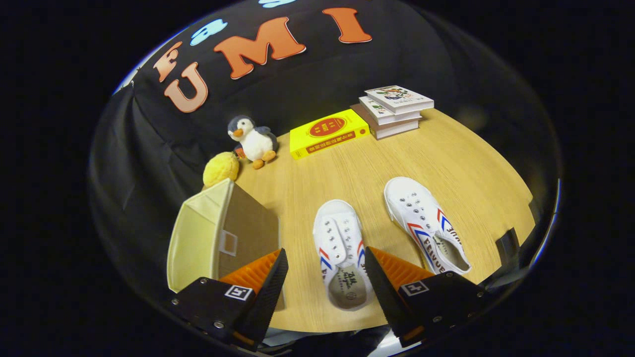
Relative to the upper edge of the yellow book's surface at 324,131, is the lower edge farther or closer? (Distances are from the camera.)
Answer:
closer
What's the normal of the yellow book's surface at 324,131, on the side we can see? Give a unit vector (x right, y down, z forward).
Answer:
[-0.34, -0.63, -0.70]
